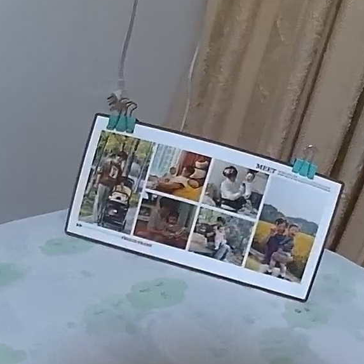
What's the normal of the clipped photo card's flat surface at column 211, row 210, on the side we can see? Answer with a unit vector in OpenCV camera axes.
x=-0.12, y=-0.05, z=-0.99

